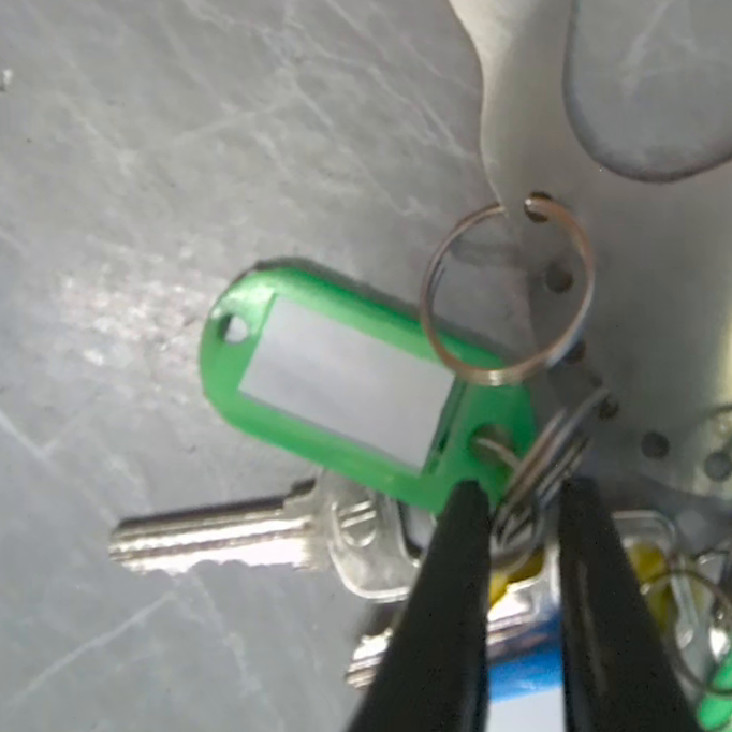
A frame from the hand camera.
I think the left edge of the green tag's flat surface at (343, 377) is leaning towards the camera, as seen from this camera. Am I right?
nope

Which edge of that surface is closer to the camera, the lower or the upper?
upper

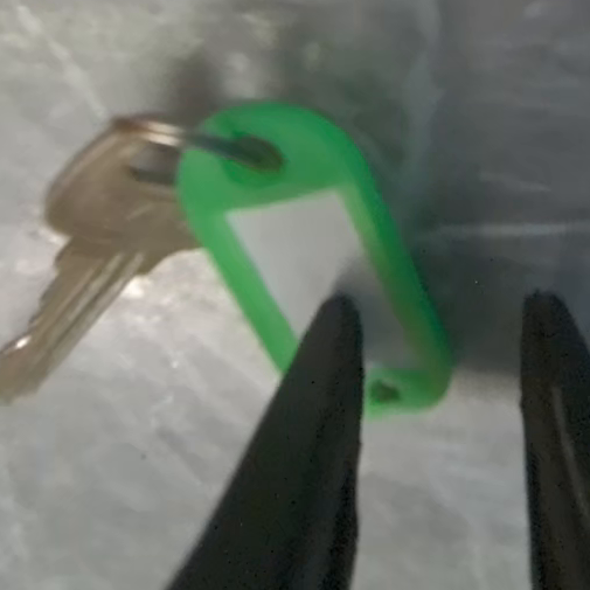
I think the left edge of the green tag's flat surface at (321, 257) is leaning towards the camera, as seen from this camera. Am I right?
nope

